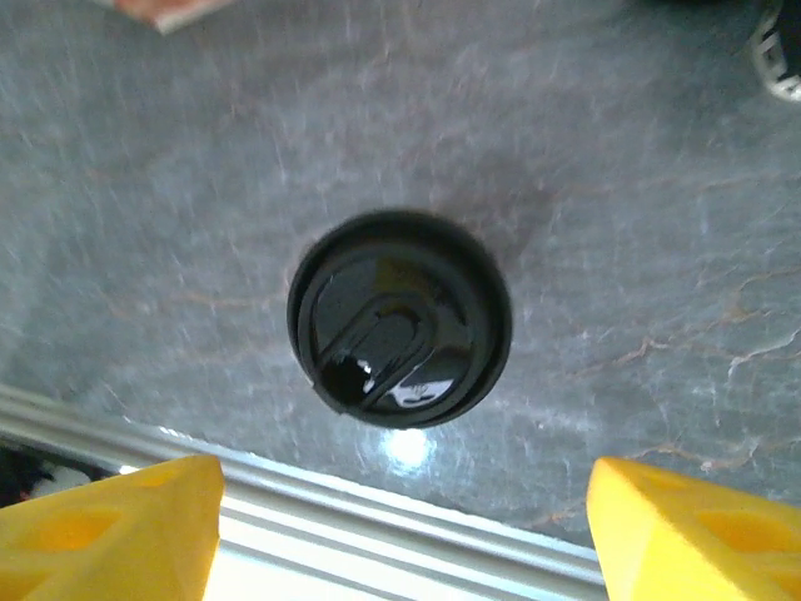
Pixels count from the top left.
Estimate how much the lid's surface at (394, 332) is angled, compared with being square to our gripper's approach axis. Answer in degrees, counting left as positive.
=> 11
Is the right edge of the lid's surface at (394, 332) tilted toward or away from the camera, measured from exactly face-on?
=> toward
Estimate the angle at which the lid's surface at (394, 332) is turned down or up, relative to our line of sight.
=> down by 12 degrees
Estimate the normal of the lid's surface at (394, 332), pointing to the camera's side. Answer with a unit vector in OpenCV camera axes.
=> x=-0.19, y=0.14, z=-0.97
